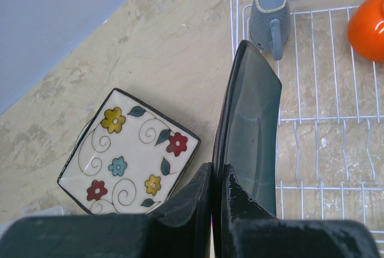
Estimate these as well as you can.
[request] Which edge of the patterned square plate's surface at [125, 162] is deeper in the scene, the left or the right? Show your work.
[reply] Normal (right, down, forward): (-0.37, -0.17, -0.91)
Result: Left.
